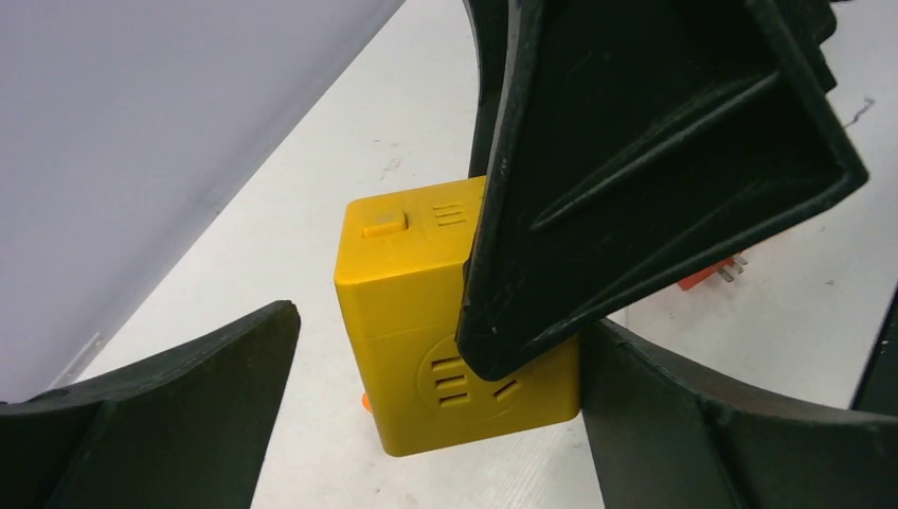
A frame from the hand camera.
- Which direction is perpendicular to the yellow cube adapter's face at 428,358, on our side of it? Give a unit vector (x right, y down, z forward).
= (0.13, 0.40, -0.91)
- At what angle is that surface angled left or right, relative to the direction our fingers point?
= 9 degrees right.
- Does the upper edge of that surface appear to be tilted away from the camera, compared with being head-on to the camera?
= No.
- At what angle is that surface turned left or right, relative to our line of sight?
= 7 degrees right.
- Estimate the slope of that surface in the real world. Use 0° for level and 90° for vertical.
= 59 degrees.
